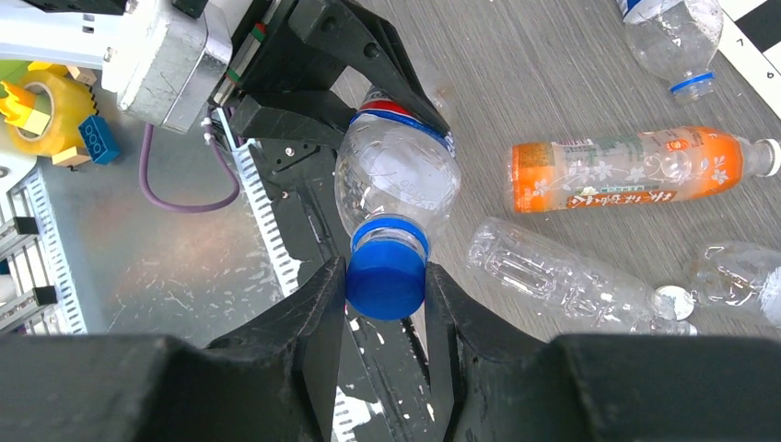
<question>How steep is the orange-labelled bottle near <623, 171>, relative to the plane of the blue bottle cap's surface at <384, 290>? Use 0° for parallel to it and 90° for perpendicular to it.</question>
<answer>11 degrees</answer>
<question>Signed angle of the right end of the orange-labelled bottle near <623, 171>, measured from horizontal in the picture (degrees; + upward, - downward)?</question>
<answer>5</answer>
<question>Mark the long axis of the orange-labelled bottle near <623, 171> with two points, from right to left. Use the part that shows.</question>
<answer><780, 156> and <507, 182></answer>
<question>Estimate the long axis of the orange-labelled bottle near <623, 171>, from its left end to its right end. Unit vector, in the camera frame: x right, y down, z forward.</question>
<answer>(0.95, -0.07, -0.30)</answer>
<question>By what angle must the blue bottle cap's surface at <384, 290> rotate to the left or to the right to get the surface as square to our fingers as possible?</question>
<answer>turn it 3 degrees to the right</answer>
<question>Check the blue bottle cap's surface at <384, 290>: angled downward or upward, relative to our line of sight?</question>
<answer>downward</answer>
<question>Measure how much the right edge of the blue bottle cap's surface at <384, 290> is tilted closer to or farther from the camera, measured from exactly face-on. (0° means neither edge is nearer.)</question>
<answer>4 degrees closer to the camera</answer>
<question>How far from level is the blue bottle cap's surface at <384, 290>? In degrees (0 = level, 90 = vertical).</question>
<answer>31 degrees</answer>
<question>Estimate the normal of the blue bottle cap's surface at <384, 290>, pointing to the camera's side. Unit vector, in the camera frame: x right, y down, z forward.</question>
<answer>(-0.05, 0.44, -0.90)</answer>
